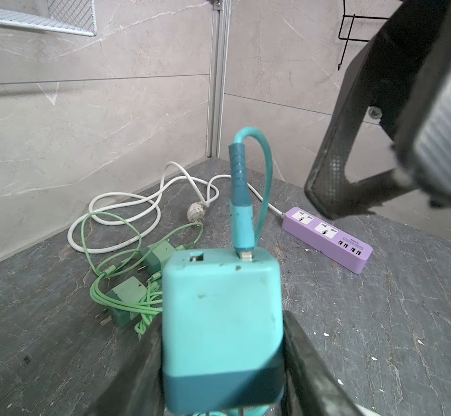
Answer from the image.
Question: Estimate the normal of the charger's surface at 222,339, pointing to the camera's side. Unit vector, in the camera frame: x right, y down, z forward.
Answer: [0.07, 0.01, -1.00]

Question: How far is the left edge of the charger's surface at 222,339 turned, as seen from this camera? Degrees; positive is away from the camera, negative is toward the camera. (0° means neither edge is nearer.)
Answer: -4

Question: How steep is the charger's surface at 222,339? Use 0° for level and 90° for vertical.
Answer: 57 degrees.

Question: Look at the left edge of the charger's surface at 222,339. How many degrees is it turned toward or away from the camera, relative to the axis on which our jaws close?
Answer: 4 degrees toward.

